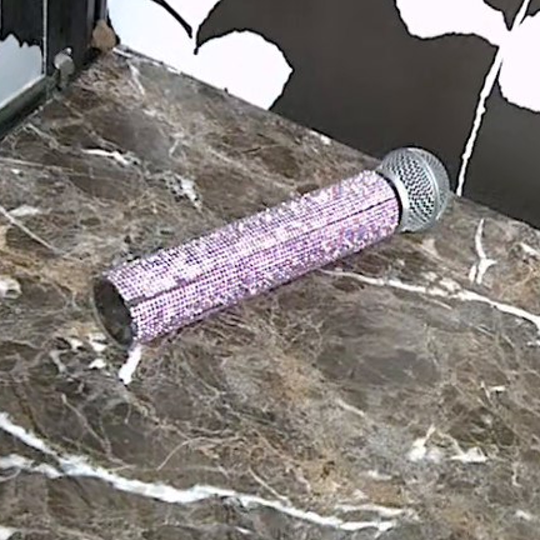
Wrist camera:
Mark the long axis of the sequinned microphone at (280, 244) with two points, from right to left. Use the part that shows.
(446, 173) and (102, 320)

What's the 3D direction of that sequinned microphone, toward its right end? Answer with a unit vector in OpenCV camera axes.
[0.76, -0.34, 0.56]

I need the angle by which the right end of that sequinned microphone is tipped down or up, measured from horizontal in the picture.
Up by 23°.

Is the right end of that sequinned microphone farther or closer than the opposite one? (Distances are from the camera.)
Farther.

